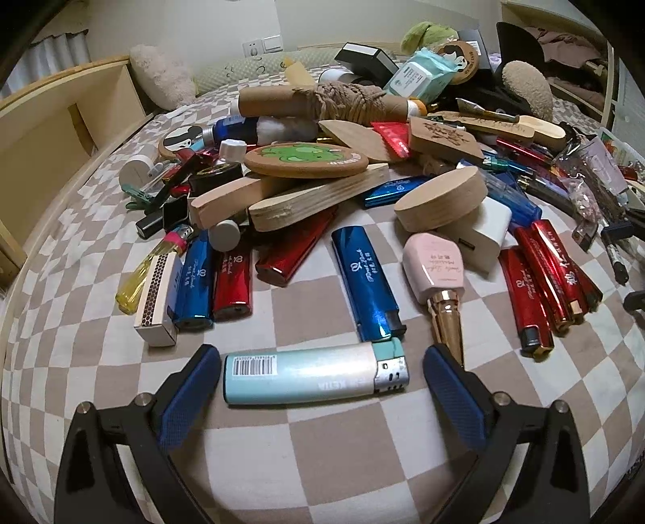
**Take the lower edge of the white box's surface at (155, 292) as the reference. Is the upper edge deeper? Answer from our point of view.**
Yes.

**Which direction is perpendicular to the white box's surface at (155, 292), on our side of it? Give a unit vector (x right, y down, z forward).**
[0.04, -0.73, -0.68]

